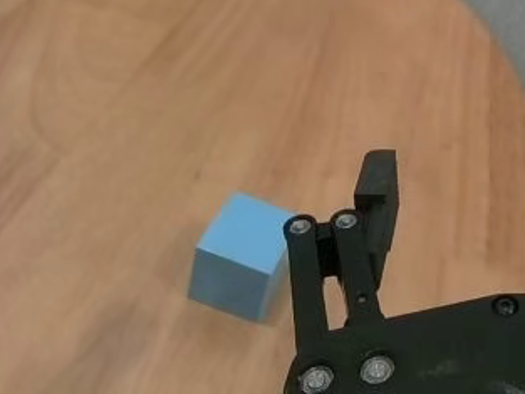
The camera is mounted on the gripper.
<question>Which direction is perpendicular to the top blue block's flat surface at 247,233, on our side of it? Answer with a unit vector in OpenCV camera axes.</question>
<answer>x=0.11, y=-0.65, z=-0.75</answer>
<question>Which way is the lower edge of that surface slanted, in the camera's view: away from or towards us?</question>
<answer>Towards us</answer>
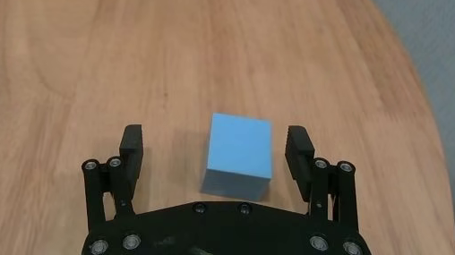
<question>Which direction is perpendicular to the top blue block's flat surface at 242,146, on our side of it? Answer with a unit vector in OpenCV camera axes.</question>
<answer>x=0.16, y=-0.47, z=-0.87</answer>
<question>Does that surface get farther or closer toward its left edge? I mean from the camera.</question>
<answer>Closer</answer>
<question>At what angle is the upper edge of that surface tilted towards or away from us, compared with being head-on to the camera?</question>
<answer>Away from us by 26 deg</answer>
